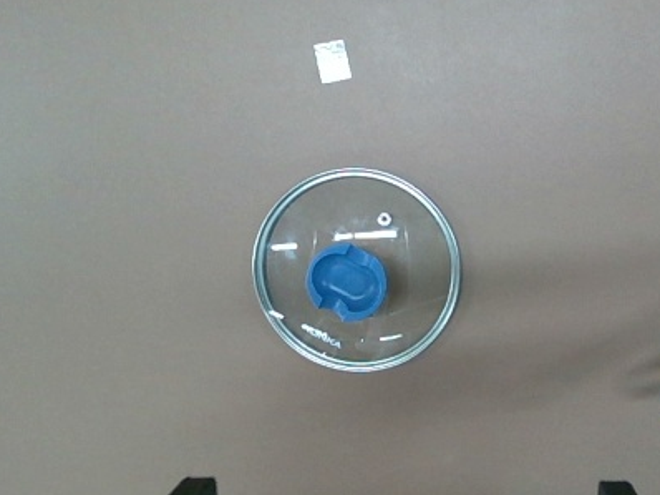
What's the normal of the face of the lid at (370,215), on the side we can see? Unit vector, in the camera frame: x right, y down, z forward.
(-0.18, 0.17, -0.97)
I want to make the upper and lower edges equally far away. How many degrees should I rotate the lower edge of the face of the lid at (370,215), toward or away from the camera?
Turn it 7° toward the camera.
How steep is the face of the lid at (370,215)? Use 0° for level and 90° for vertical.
0°.
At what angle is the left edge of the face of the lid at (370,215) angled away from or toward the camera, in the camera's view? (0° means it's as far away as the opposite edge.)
7° away from the camera.
